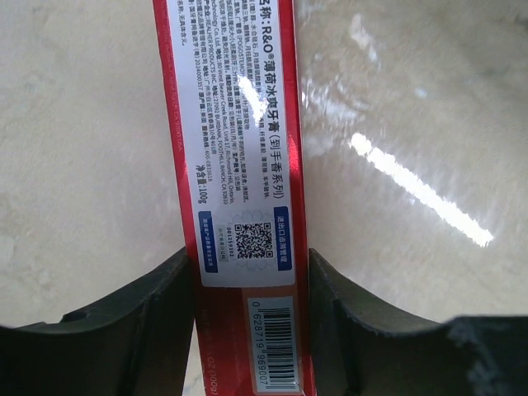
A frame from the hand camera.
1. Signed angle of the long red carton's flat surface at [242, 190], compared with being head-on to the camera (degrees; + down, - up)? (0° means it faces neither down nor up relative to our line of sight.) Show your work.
Normal (right, down, forward): [-0.10, 0.15, -0.98]
Result: 8
